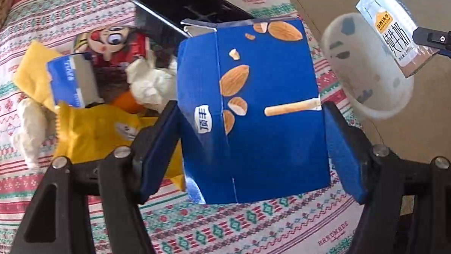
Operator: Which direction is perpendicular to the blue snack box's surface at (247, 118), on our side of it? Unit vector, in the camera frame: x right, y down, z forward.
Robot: [-0.11, 0.06, -0.99]
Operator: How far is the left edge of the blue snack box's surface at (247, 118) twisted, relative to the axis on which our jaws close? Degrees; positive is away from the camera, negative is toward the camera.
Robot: 1
